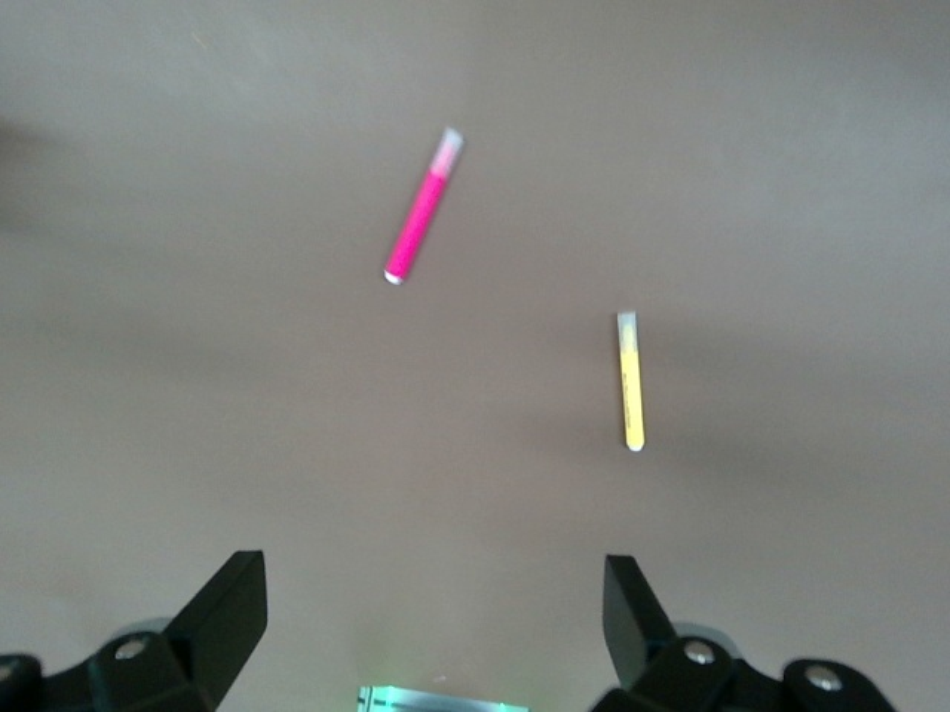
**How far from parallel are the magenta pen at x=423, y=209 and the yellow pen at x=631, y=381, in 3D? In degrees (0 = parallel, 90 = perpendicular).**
33 deg.

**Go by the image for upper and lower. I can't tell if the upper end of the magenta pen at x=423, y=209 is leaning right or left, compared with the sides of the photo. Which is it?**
Right.

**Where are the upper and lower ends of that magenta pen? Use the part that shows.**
x=457, y=131 and x=391, y=282

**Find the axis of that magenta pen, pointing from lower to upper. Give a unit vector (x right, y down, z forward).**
[0.42, -0.88, -0.22]

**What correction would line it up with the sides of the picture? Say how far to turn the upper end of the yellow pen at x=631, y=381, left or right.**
Turn it 4 deg right.

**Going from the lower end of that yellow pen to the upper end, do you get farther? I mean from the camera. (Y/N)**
N

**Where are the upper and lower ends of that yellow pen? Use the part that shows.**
x=626, y=312 and x=635, y=450

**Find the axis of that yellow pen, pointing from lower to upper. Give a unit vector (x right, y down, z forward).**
[-0.14, -0.96, -0.26]

